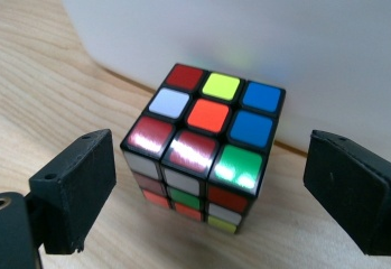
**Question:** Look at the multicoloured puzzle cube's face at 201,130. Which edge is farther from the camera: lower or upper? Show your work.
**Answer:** Normal (right, down, forward): (-0.02, -0.58, -0.82)
Result: the upper edge

